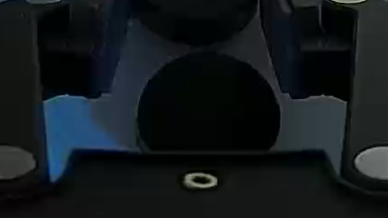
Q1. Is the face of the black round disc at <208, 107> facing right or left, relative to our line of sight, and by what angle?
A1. 4 degrees right.

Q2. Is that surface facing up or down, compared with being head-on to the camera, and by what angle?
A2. 17 degrees up.

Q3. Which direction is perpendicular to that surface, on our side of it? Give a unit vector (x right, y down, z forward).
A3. (0.05, -0.29, -0.96)

